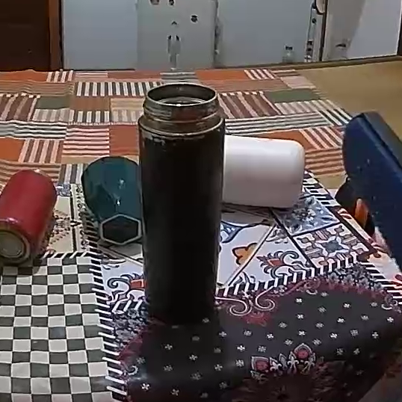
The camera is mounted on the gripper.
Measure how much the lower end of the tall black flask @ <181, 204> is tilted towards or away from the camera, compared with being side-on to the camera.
Away by 33°
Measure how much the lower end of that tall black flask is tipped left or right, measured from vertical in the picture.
Left by 2°
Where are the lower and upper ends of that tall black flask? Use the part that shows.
<177, 324> and <184, 81>
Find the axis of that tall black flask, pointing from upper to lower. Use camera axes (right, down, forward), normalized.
[-0.03, 0.87, 0.50]
